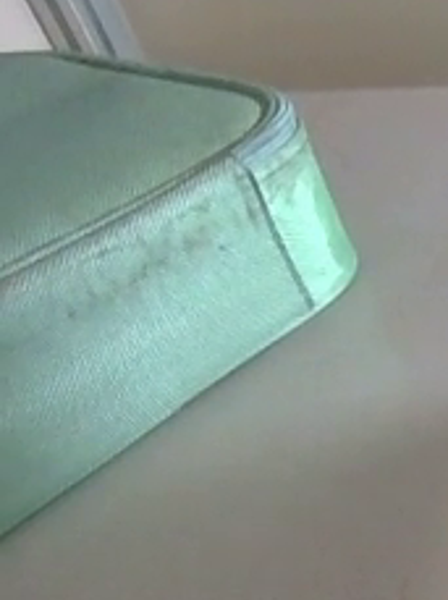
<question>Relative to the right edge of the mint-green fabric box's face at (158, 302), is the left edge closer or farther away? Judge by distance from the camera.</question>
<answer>Closer.</answer>
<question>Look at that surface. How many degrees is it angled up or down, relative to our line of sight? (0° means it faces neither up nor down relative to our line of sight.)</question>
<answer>13 degrees down.</answer>
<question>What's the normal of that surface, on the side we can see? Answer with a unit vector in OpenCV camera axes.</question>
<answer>x=0.57, y=0.19, z=-0.80</answer>
